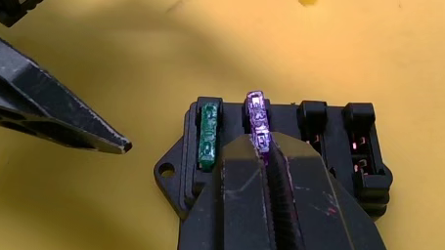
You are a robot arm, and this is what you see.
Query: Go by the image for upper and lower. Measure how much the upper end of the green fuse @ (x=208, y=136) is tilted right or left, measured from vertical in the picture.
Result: right by 3 degrees
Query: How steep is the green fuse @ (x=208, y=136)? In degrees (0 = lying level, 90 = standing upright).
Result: 6 degrees
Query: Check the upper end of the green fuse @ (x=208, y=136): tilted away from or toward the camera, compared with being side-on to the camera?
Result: away
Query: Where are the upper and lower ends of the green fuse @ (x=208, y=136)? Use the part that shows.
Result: (x=210, y=102) and (x=206, y=171)
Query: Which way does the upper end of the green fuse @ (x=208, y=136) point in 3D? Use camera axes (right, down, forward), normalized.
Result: [0.02, -0.82, 0.57]
